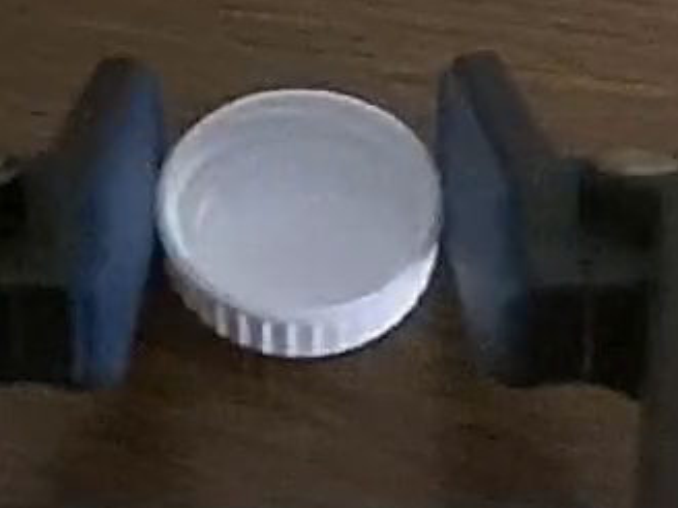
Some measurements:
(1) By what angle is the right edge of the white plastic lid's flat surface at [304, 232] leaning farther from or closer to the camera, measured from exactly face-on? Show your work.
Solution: Normal (right, down, forward): x=0.06, y=0.18, z=-0.98
Result: Farther from the camera by 2°
